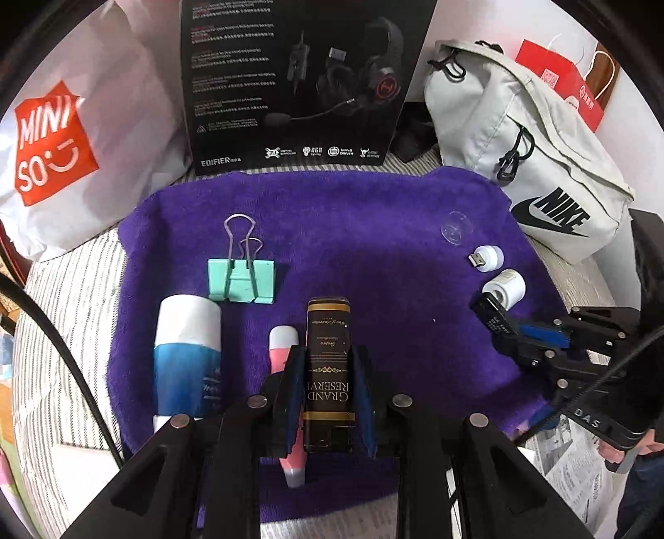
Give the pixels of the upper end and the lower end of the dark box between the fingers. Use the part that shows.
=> (327,297) and (329,454)
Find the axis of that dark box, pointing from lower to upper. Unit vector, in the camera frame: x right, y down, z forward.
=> [-0.02, -0.81, 0.58]
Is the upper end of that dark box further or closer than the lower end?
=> Further.
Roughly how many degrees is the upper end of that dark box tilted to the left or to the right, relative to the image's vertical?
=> 1° left.
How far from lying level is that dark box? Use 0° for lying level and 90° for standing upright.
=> 1°.
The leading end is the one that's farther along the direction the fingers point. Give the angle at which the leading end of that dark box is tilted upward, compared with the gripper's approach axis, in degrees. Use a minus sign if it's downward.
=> 43
